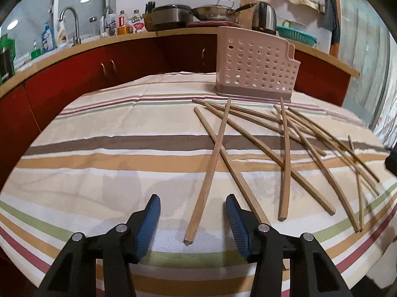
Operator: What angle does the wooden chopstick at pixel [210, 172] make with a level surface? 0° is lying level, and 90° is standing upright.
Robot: 1 degree.
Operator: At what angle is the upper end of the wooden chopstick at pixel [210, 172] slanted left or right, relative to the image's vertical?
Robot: Right by 16 degrees.
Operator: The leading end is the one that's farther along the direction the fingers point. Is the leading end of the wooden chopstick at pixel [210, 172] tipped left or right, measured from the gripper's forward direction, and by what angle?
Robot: Right by 19 degrees.
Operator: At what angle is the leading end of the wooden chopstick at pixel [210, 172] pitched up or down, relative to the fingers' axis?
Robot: Up by 31 degrees.
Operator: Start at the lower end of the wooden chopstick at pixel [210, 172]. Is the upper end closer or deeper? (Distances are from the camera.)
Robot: Deeper.
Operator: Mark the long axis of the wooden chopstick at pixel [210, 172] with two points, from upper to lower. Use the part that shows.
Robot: [230, 98] and [187, 245]
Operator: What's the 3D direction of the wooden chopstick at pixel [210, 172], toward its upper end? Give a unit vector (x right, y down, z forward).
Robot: x=0.26, y=-0.64, z=0.72
